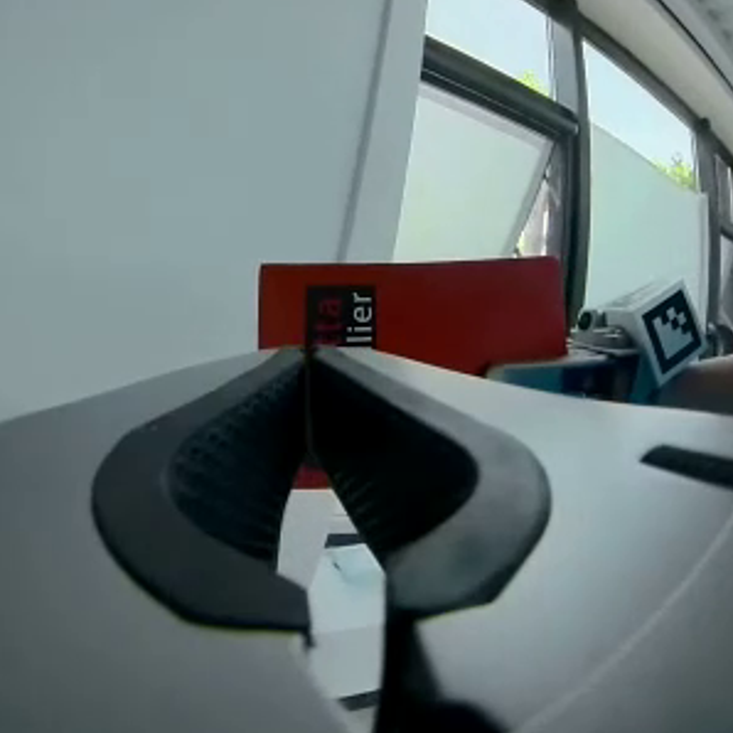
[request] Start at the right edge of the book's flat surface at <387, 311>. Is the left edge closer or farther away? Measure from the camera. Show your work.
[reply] Normal (right, down, forward): x=0.19, y=0.20, z=-0.96
Result: closer
